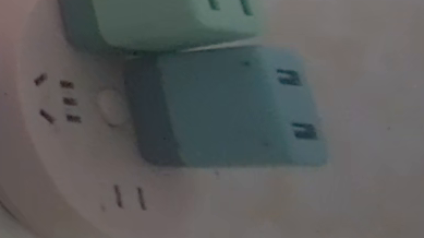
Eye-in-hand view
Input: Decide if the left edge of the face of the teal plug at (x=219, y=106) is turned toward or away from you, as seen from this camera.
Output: away from me
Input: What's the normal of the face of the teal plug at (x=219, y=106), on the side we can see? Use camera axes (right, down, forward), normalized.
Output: (-0.48, 0.03, -0.87)
